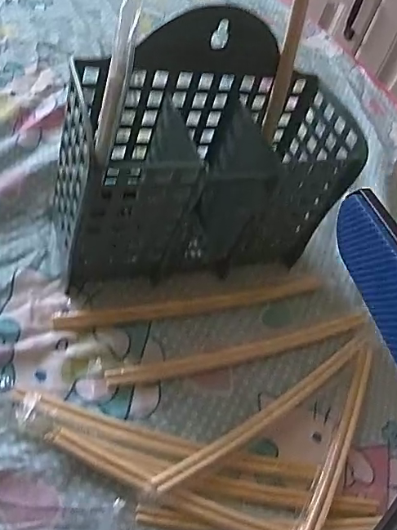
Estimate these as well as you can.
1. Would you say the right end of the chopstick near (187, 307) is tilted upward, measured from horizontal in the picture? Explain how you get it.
Ends: right (321, 281); left (50, 321)
Result: yes
